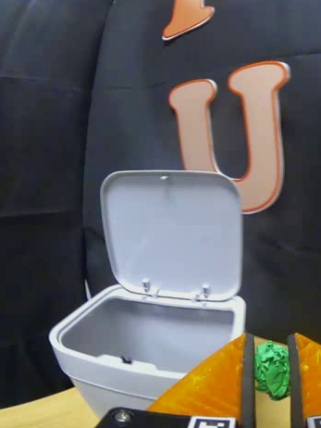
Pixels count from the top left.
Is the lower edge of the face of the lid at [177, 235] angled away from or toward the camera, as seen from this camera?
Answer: away from the camera
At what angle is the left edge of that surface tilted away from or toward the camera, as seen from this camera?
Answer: away from the camera by 17 deg
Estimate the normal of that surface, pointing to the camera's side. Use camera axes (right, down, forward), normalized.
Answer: [-0.34, 0.17, -0.92]
